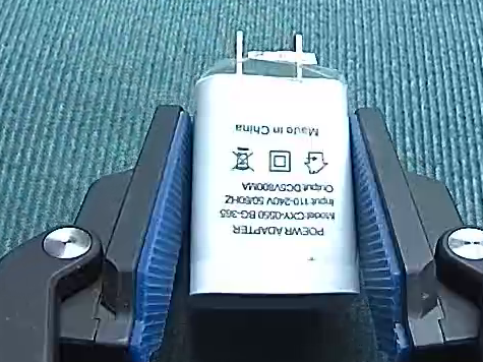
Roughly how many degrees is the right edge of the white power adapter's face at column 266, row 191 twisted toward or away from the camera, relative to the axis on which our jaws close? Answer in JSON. {"direction": "away", "degrees": 5}
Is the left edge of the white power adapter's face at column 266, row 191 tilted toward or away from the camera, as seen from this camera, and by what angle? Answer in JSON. {"direction": "toward", "degrees": 7}
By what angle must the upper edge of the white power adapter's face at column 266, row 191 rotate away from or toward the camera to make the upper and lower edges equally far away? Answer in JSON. {"turn": "toward", "degrees": 17}
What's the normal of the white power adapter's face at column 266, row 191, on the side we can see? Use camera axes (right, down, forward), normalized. (0.07, -0.30, -0.95)
